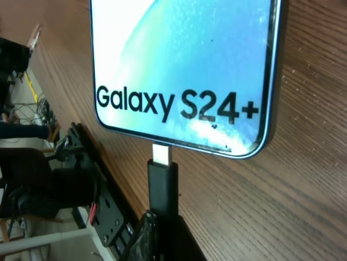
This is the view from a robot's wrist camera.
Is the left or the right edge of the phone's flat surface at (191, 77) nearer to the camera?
The right edge

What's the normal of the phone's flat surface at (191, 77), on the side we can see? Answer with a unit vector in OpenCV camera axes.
(-0.59, 0.11, -0.80)

